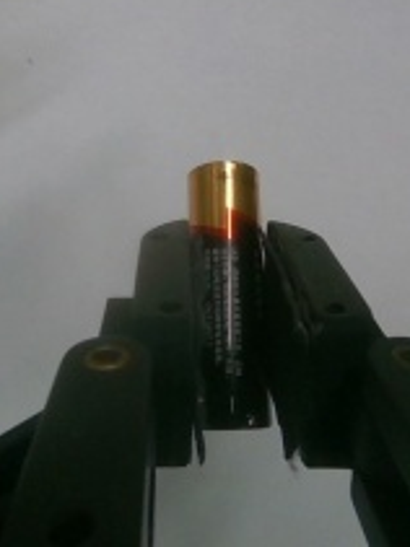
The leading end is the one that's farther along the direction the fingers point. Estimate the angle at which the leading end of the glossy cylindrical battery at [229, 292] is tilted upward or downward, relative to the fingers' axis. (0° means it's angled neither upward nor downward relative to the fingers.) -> 62° upward
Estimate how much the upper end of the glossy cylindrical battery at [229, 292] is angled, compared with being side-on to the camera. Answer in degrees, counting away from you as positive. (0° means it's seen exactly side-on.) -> 4
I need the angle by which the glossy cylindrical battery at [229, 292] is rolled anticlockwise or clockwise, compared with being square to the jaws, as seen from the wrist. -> 2° anticlockwise
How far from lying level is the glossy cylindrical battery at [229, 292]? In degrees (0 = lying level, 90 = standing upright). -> 12°
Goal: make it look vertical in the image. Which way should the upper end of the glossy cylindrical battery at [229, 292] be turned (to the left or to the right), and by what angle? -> Turn it 2° to the right
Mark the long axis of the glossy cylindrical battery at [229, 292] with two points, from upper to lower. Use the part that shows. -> [223, 161] and [235, 428]
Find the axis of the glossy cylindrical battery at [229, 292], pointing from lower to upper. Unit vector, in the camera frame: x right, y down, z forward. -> [-0.03, -0.99, 0.11]
